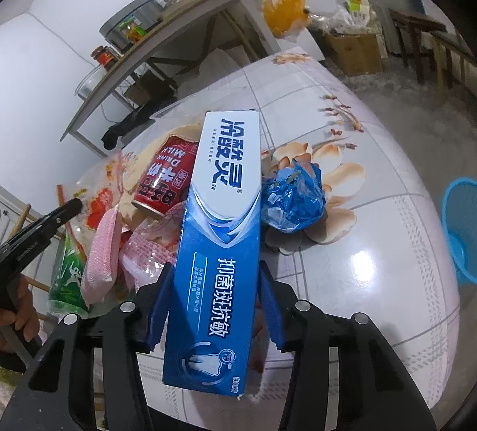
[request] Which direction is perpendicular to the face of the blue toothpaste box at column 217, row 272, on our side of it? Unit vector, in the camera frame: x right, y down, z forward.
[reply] [0.01, -0.43, -0.90]
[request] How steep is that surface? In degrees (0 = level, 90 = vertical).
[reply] 30 deg
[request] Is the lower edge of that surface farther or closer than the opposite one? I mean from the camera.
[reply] Closer
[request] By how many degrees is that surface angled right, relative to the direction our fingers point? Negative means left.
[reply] -6
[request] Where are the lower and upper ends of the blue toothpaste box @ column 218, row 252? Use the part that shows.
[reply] column 204, row 393 and column 231, row 108
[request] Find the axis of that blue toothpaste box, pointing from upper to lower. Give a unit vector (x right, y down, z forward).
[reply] [-0.05, 0.90, -0.43]
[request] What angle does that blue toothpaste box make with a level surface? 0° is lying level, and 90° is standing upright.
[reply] 6 deg
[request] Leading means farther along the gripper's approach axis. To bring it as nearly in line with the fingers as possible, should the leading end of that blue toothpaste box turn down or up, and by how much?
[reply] Turn it down by 51 deg
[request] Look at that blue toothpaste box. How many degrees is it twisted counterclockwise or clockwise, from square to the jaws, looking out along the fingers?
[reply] Clockwise by 6 deg
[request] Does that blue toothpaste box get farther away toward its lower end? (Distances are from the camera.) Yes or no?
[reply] No
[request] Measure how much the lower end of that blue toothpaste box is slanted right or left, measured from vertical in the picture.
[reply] Left by 5 deg
